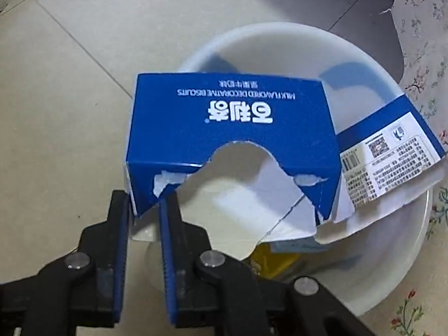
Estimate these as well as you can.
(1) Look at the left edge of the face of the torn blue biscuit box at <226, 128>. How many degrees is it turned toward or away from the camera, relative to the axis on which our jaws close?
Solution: 5 degrees away.
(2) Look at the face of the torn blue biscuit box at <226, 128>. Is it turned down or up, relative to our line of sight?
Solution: Up.
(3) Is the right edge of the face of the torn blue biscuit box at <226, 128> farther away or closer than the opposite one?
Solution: Farther away.
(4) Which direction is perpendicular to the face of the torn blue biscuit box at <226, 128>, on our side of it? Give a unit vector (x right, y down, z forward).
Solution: [0.16, -0.40, -0.91]
